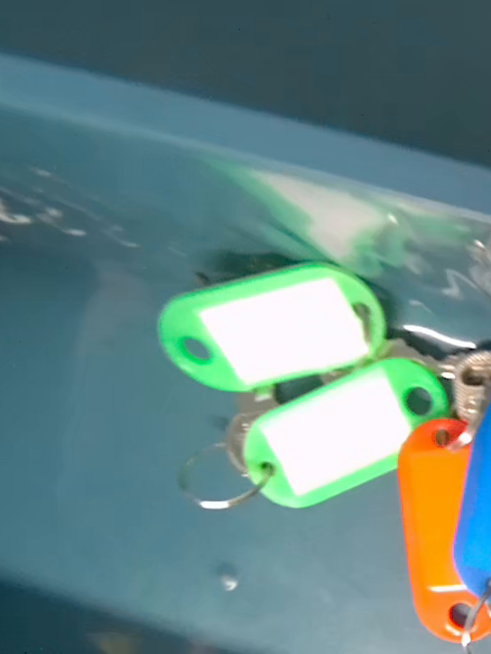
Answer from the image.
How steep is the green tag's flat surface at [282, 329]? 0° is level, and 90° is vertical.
28 degrees
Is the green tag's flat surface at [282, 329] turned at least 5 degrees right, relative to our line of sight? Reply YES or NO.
NO
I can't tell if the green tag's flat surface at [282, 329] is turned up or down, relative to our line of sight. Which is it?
down
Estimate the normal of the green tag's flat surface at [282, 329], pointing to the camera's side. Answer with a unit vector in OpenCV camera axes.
x=-0.38, y=0.41, z=-0.83
